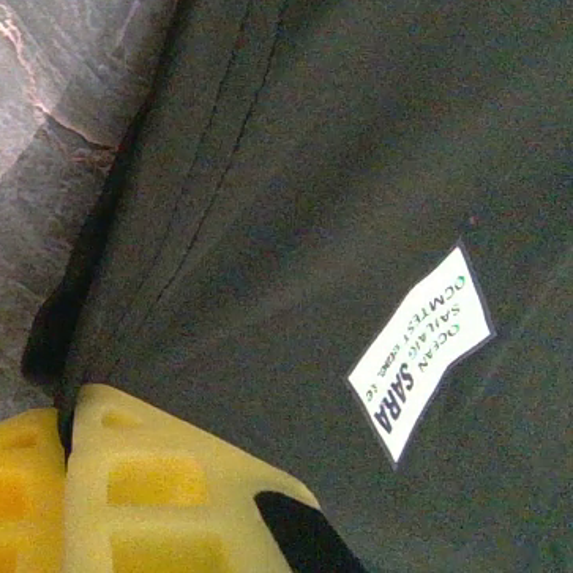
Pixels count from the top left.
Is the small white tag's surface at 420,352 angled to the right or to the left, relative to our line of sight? right
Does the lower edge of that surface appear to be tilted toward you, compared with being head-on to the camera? no
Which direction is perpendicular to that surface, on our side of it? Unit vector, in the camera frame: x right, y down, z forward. x=0.74, y=0.29, z=-0.61
